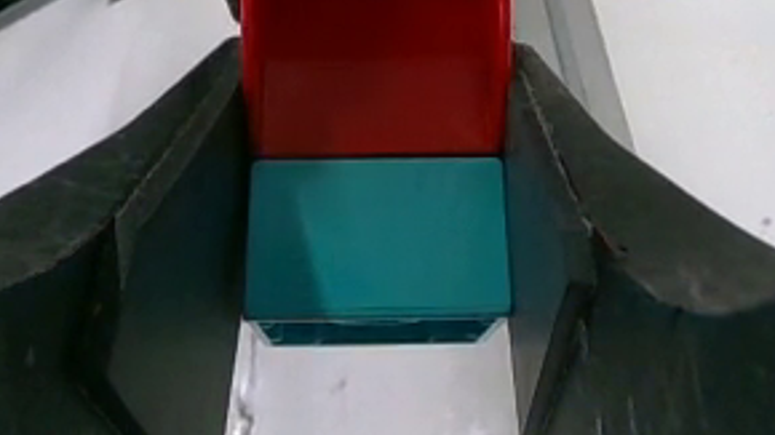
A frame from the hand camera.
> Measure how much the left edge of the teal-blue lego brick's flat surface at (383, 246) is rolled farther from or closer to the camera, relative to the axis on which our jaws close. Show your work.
Normal (right, down, forward): x=-0.07, y=-0.14, z=-0.99
Line between the fingertips: x=1.00, y=0.01, z=-0.04
Result: 2° farther from the camera
